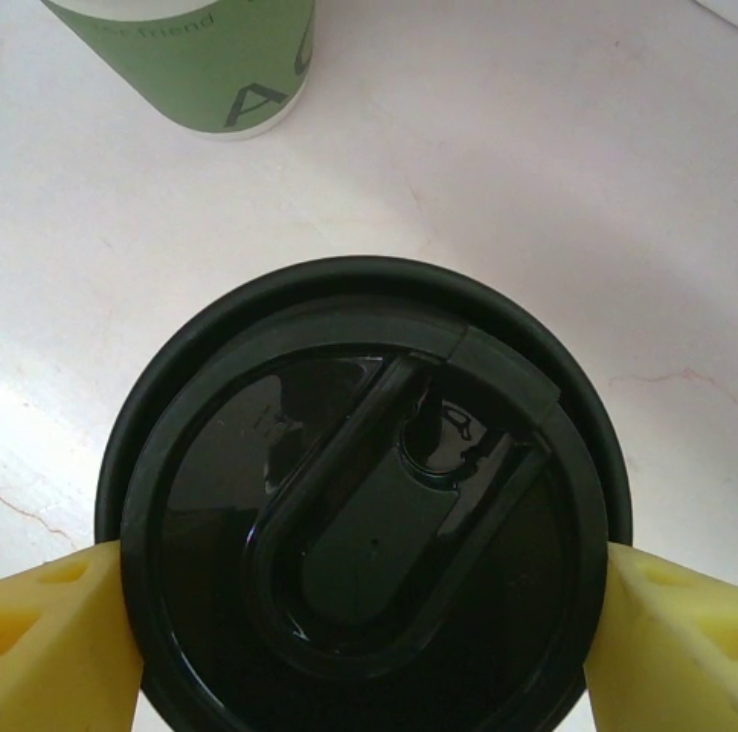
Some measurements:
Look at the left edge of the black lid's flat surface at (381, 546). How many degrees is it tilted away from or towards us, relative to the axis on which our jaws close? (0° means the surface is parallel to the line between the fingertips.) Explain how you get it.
Normal (right, down, forward): (0.01, 0.02, -1.00)
Line between the fingertips: (1.00, 0.01, 0.01)
Result: 0°
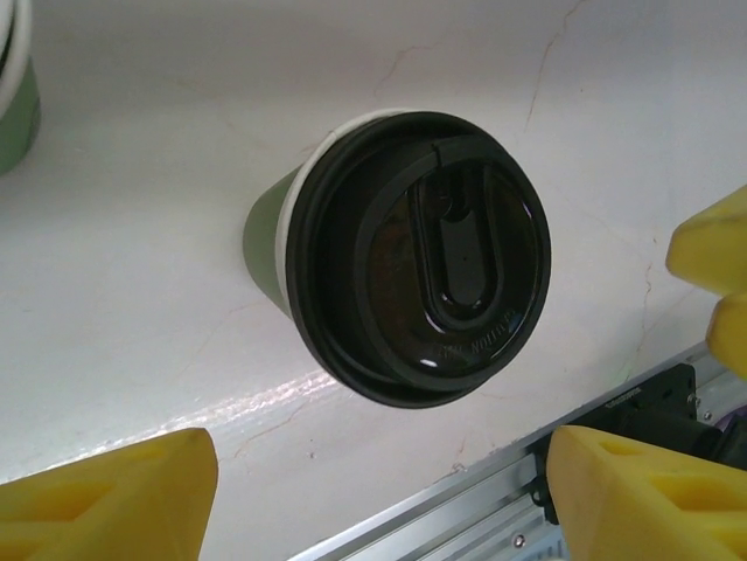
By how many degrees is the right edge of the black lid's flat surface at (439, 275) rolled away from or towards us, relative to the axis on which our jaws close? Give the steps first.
Normal (right, down, forward): (0.49, 0.10, -0.87)
Line between the fingertips: (1.00, -0.02, -0.02)
Result: 30° away from us
